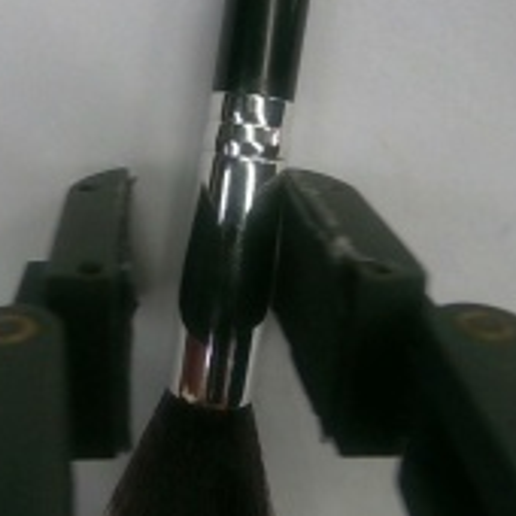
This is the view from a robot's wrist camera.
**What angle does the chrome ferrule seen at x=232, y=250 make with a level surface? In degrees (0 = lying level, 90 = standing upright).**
1 degree

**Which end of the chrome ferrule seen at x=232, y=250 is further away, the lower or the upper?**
lower

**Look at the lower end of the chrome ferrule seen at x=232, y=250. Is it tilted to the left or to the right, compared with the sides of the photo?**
left

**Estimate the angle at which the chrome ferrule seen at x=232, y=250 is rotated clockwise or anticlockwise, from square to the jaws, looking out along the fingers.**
clockwise by 8 degrees

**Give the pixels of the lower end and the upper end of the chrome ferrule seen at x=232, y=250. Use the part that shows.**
x=207, y=405 and x=257, y=94

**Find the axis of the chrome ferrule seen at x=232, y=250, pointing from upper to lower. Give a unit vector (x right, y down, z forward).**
[-0.16, 0.98, 0.14]

